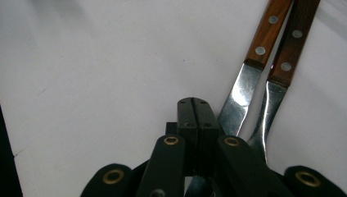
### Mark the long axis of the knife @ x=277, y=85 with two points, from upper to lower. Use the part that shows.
x=307, y=0 and x=252, y=155

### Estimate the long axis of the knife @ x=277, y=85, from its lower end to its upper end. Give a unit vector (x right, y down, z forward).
x=0.43, y=-0.88, z=0.21

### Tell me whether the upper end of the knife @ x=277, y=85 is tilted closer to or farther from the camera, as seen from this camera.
Farther.

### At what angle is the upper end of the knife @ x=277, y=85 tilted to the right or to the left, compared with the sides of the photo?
20° right.

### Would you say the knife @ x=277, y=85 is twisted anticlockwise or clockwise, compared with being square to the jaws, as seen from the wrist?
Clockwise.

